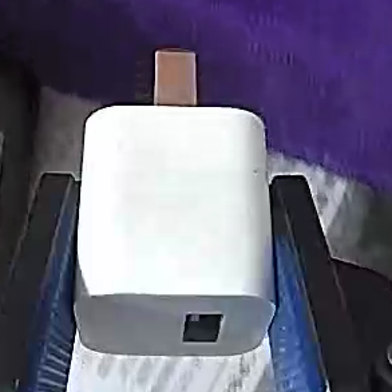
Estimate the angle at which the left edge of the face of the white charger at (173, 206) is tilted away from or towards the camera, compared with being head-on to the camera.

away by 6°

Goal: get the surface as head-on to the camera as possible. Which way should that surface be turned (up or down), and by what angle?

turn it down by 23°

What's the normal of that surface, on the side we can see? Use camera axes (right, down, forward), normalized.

(-0.07, -0.40, -0.91)

